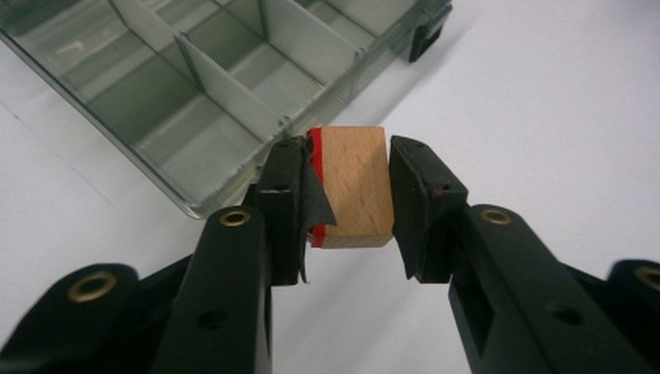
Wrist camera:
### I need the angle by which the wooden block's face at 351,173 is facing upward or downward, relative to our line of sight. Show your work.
Normal (right, down, forward): (0.19, -0.08, -0.98)
Result: Upward by 7°.

